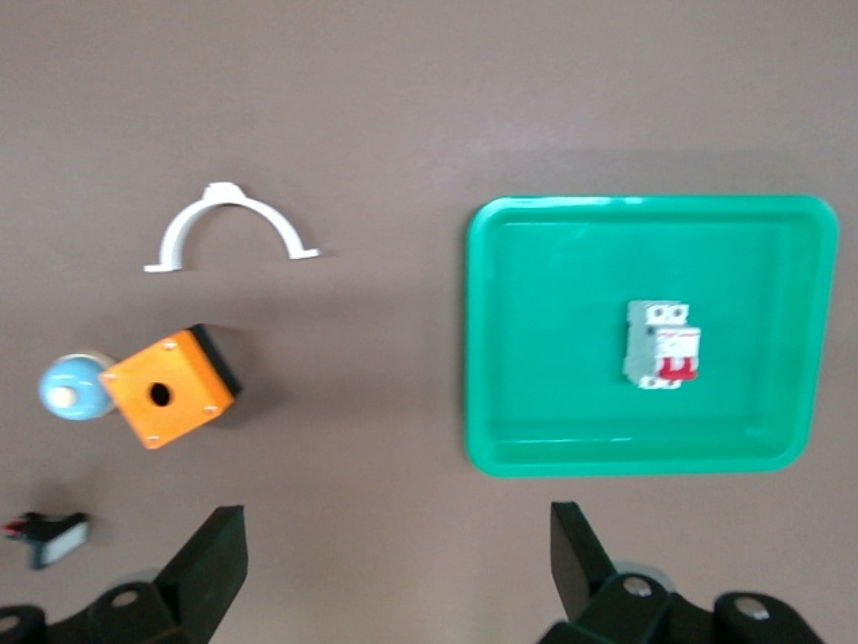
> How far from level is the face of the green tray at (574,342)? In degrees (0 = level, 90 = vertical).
1 degree.
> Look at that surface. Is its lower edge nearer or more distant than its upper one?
More distant.
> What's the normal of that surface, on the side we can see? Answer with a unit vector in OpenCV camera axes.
x=0.02, y=0.19, z=-0.98
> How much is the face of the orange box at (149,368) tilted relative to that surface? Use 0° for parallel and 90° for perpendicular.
1 degree.
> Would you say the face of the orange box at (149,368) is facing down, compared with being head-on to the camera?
Yep.
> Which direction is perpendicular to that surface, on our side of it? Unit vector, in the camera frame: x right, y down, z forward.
x=0.03, y=0.19, z=-0.98
